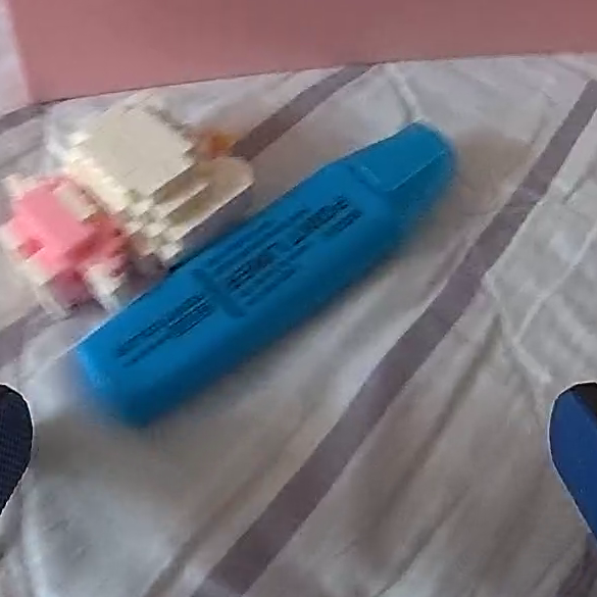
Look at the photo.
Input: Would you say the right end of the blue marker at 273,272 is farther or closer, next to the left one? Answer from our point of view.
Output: Farther.
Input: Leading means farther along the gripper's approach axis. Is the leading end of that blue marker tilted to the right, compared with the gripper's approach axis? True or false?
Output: True.
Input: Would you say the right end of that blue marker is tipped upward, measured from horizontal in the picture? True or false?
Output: True.
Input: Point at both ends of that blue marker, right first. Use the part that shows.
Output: 447,141 and 98,400
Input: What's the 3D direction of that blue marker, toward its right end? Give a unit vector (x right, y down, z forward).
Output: (0.73, -0.57, 0.36)
